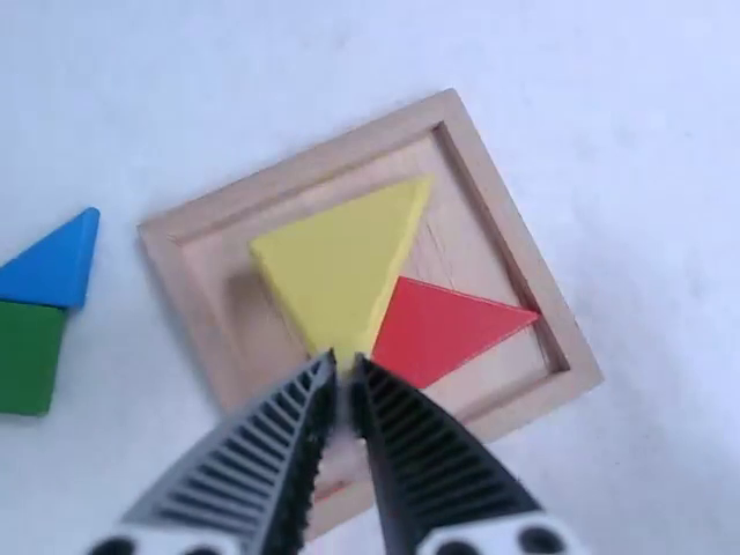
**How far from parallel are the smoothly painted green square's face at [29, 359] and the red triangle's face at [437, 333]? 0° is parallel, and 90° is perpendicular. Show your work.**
Normal (right, down, forward): [0.09, -0.08, -0.99]
Other normal: [0.10, -0.14, -0.98]
Result: 3 deg.

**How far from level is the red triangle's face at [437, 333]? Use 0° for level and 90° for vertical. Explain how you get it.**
Normal (right, down, forward): [0.10, -0.14, -0.98]
Up: [0.10, -0.10, -0.99]
Result: 3 deg.

